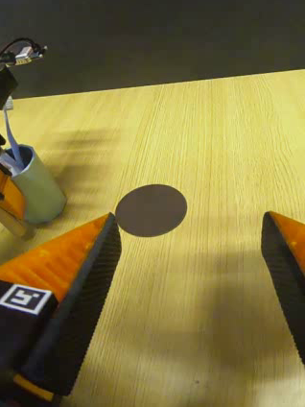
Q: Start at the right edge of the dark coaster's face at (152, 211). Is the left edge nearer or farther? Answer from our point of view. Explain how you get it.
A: Normal (right, down, forward): x=-0.24, y=-0.57, z=-0.78
Result: Farther.
